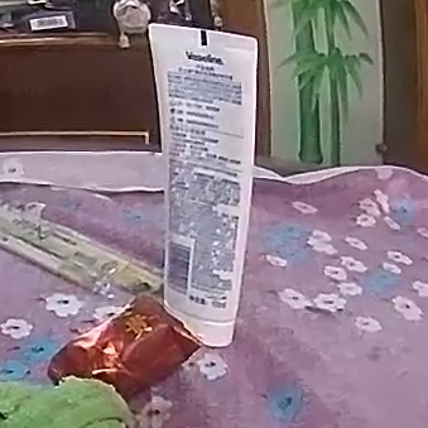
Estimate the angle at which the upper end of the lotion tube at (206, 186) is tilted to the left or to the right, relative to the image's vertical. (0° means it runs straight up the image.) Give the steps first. Ends: upper (195, 25); lower (200, 346)
Result: left by 1 deg
